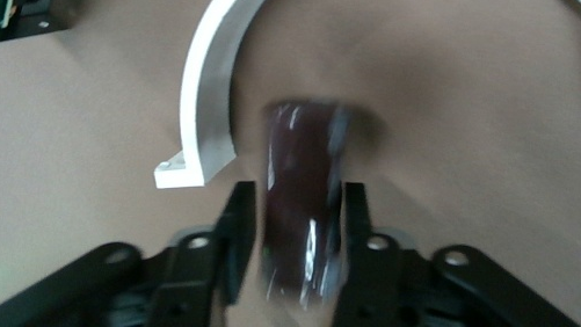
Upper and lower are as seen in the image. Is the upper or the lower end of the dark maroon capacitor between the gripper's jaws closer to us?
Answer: the upper end
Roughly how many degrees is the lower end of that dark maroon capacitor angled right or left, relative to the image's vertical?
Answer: left by 2 deg
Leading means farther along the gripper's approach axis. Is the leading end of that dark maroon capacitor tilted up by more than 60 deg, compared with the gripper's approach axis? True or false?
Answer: true
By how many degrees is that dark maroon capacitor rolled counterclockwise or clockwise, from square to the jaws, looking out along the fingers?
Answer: clockwise by 3 deg
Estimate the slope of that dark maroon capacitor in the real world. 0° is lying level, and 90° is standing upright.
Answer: 22 deg
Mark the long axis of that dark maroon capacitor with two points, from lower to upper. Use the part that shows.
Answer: <298, 304> and <306, 99>
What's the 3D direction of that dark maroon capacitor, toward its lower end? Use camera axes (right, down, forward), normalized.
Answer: (-0.03, 1.00, 0.07)
